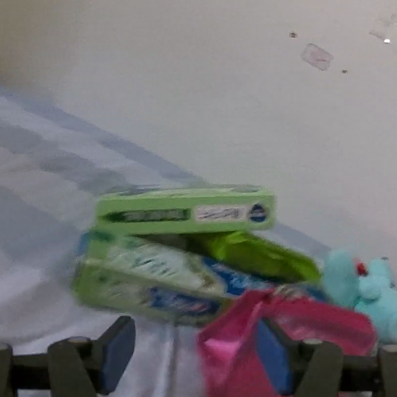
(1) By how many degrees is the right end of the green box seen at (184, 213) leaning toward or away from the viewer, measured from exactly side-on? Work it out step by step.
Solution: Ends: right (276, 209); left (92, 220)
Axis, left to right (right, down, forward): (1.00, -0.05, 0.07)
Result: 2 degrees away.
